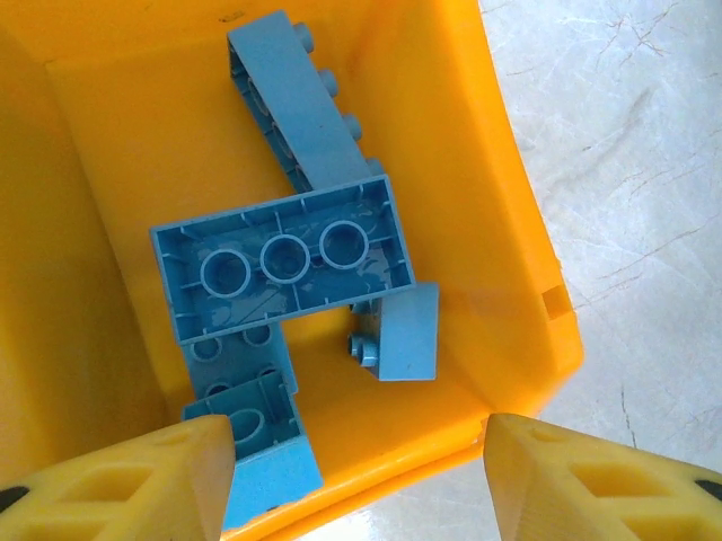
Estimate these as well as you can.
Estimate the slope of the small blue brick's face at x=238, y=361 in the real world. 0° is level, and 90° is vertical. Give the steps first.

Normal (right, down, forward): x=0.21, y=0.04, z=-0.98
Up: x=0.25, y=0.00, z=-0.97
Result: 3 degrees

